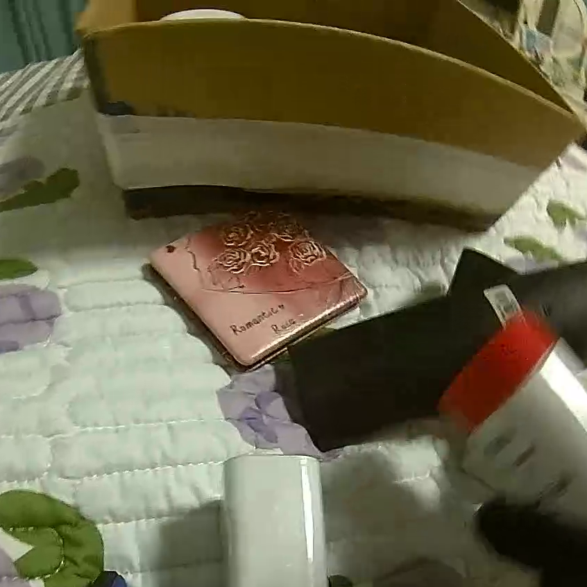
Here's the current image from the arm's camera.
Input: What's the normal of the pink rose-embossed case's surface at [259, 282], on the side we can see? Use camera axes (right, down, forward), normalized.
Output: (0.23, -0.62, -0.75)
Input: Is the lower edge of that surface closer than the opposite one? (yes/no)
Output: yes
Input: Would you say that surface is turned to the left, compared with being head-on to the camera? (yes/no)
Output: no
